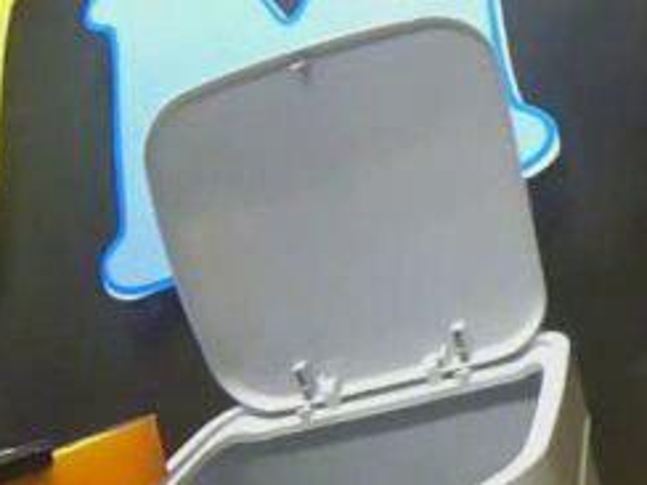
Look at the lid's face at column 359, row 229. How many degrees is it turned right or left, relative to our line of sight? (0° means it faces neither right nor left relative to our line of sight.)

Left by 17°

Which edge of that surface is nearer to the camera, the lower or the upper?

The upper edge

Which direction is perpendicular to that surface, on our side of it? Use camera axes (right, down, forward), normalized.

[-0.32, 0.22, -0.92]

